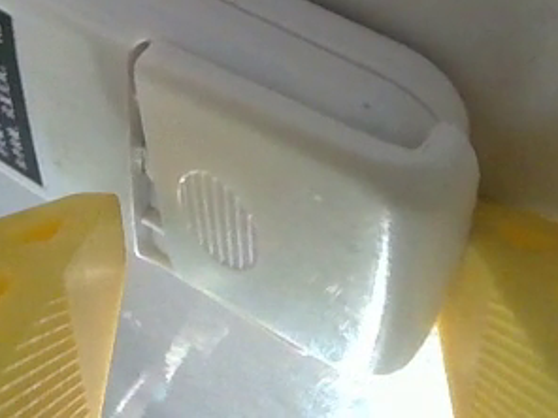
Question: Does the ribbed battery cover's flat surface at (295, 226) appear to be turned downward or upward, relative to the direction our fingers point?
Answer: Down.

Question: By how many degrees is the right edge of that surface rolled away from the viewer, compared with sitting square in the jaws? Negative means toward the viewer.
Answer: -28

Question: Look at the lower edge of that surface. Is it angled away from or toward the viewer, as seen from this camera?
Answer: Away.

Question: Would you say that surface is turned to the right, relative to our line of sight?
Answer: No.

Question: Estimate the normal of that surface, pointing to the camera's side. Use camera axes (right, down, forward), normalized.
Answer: (-0.47, 0.72, -0.50)

